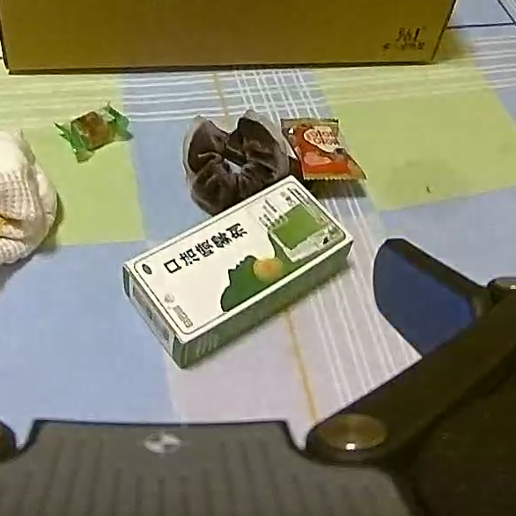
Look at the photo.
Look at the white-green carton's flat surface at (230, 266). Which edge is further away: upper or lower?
the upper edge

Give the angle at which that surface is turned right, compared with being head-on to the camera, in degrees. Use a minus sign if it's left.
9

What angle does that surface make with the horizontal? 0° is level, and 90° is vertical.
1 deg

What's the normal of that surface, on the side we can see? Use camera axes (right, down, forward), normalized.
x=0.16, y=-0.52, z=-0.84

